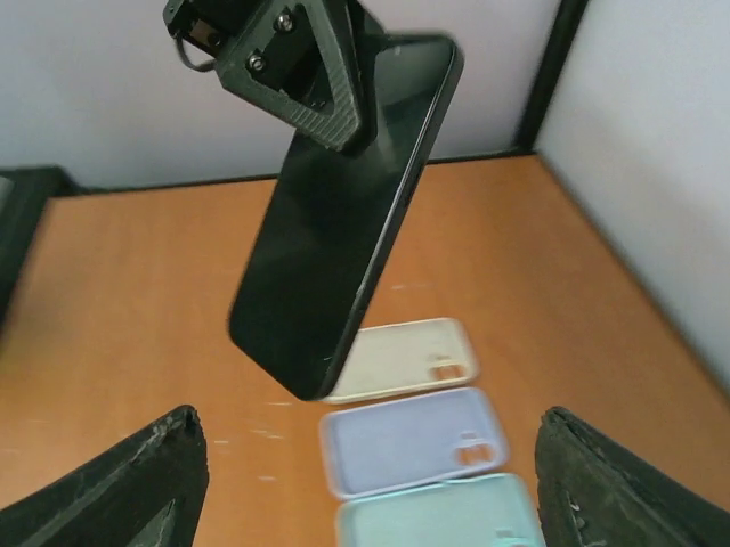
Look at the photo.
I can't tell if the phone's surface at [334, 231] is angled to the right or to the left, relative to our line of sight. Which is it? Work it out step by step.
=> Normal (right, down, forward): [-0.60, -0.17, -0.78]
Result: left
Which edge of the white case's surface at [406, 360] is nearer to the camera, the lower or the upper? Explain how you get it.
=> Normal (right, down, forward): [0.06, -0.66, -0.75]
Result: lower
